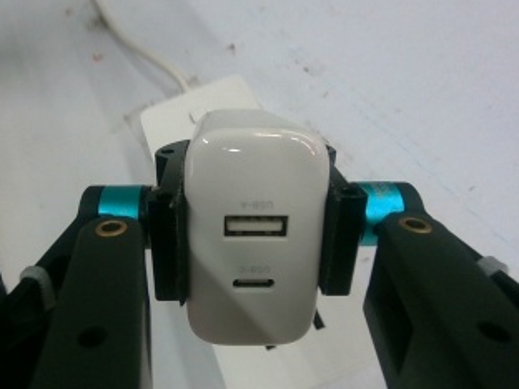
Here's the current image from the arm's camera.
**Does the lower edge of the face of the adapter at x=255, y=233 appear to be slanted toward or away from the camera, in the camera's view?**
Away from the camera.

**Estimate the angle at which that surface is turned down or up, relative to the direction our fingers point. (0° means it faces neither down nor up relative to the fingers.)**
Up by 1 degree.

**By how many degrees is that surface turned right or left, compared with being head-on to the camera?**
Right by 5 degrees.

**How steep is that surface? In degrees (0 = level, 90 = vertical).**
44 degrees.

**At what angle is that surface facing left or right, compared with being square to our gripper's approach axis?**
Left by 2 degrees.

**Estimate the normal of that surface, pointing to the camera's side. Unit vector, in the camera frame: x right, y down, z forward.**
(0.10, 0.30, -0.95)

